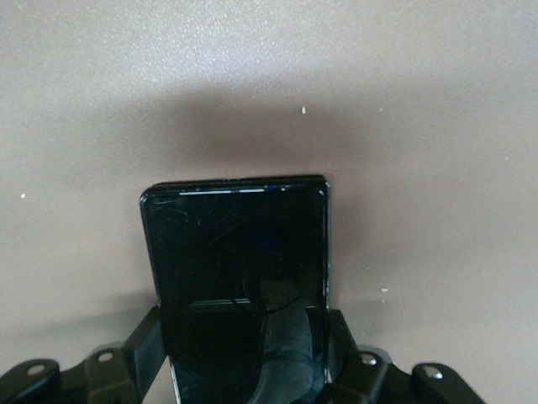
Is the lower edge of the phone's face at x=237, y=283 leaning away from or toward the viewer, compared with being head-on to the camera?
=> away
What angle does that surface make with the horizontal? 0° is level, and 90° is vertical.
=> 4°
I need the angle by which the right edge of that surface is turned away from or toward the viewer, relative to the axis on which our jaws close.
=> toward by 1°
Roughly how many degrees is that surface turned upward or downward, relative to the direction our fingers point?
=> down by 9°
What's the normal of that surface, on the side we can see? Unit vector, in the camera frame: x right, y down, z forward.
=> x=-0.01, y=0.27, z=-0.96
